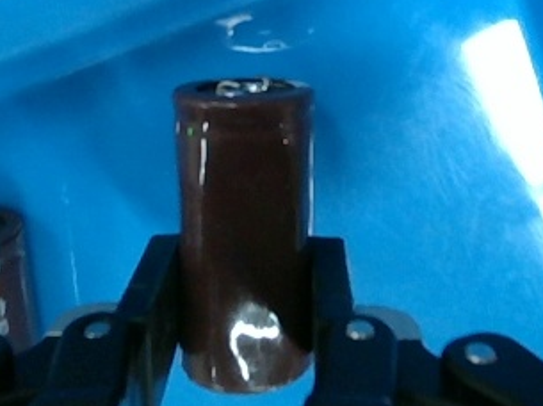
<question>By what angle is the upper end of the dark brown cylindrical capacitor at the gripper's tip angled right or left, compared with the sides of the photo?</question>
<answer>right by 1 degree</answer>
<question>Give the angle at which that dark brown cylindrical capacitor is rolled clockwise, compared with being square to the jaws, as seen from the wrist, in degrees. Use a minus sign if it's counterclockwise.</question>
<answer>2</answer>
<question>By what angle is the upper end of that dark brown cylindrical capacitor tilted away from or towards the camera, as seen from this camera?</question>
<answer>towards by 21 degrees</answer>
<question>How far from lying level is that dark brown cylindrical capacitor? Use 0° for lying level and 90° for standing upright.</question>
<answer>7 degrees</answer>
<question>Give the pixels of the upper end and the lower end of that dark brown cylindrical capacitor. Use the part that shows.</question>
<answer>[245, 79] and [240, 392]</answer>
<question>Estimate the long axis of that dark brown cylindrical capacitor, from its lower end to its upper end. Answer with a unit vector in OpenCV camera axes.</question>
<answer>(0.02, -0.95, -0.31)</answer>
